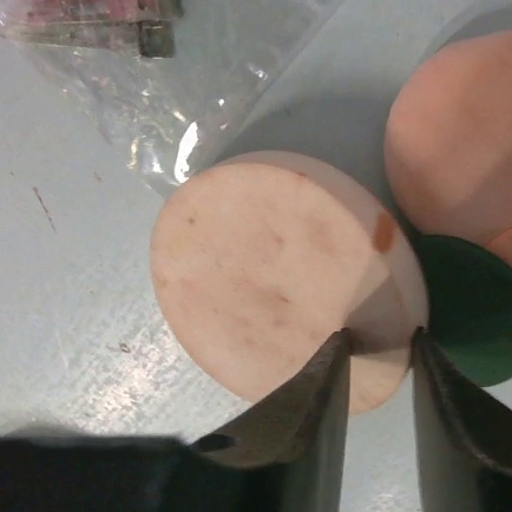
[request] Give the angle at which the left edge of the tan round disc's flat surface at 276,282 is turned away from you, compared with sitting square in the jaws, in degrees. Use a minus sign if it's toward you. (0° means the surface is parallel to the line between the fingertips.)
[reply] 19
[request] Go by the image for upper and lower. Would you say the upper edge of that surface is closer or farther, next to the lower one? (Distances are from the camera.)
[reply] closer
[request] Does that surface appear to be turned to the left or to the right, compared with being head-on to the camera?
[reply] to the left
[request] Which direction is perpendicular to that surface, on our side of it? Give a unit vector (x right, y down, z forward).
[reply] [-0.52, 0.41, -0.75]
